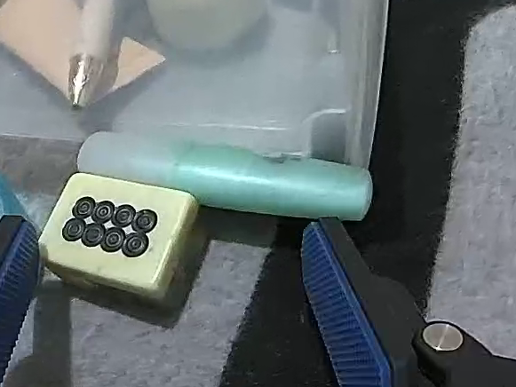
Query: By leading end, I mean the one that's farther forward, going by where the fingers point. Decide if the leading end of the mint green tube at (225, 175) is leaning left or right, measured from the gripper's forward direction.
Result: Left
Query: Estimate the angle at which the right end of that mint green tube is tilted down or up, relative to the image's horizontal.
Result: Down by 11°
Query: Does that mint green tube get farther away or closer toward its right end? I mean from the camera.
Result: Closer
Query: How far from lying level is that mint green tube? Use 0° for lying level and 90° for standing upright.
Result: 4°
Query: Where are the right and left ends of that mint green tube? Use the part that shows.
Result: (370, 202) and (80, 145)
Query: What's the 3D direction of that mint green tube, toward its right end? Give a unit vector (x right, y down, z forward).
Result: [0.97, 0.19, -0.12]
